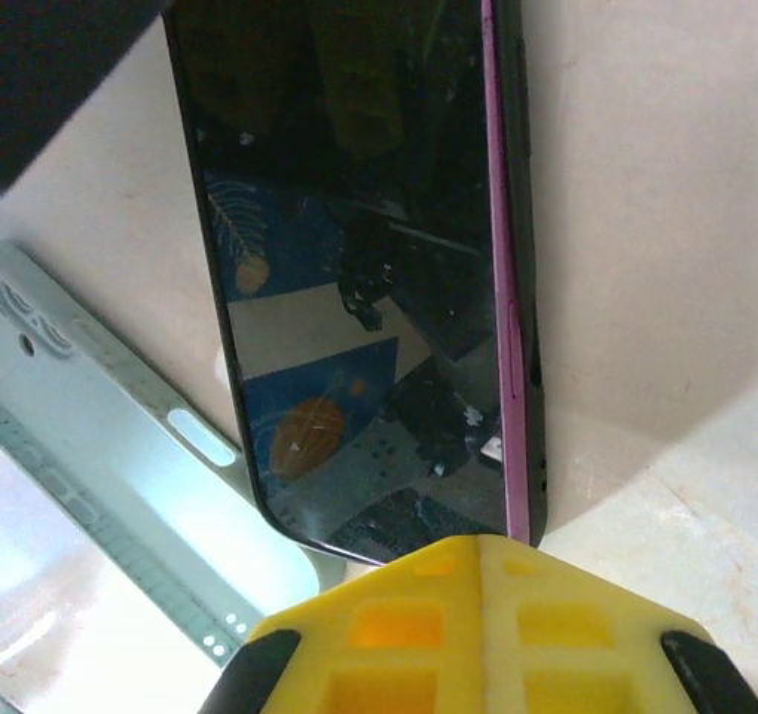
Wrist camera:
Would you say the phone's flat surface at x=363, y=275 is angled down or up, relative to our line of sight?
Down.

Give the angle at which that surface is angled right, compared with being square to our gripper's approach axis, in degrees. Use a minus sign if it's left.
-23

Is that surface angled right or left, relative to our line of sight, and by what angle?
Left by 34 deg.

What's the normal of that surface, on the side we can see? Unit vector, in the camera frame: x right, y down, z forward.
(-0.52, 0.30, -0.80)

